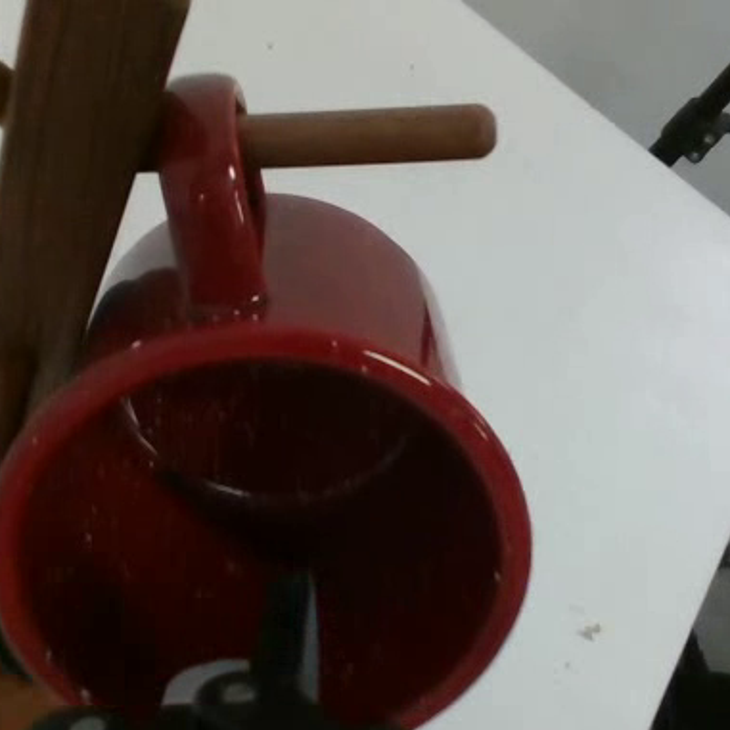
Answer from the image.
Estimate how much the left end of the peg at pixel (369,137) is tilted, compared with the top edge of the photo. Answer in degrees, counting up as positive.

-2

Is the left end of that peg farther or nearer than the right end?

farther

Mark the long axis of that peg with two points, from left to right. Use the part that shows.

(242,141) and (497,133)

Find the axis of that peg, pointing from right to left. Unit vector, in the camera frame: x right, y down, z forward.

[-0.99, 0.00, 0.16]

